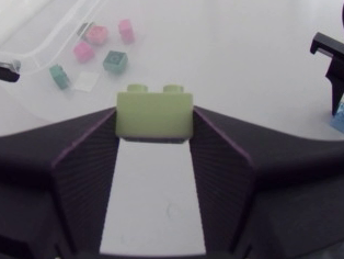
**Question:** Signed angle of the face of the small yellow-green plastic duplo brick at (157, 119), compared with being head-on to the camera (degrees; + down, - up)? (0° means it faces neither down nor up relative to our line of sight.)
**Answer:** 2

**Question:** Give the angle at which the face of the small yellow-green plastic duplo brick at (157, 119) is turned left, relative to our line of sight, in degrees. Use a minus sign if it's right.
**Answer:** 0

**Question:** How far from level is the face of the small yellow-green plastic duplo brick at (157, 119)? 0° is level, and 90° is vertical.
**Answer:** 35 degrees

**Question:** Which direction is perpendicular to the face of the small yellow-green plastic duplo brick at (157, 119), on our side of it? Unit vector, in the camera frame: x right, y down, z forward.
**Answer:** (0.05, 0.08, -1.00)

